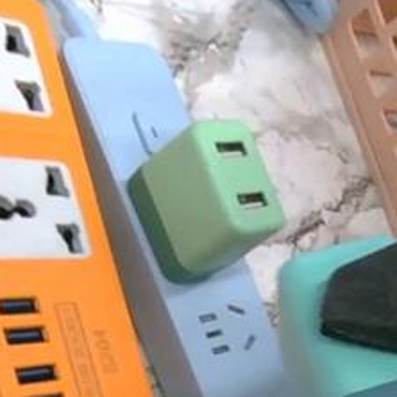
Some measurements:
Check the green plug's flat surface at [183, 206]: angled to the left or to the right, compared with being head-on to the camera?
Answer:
left
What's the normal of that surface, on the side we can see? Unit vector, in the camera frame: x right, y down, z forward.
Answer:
x=-0.75, y=0.10, z=-0.66
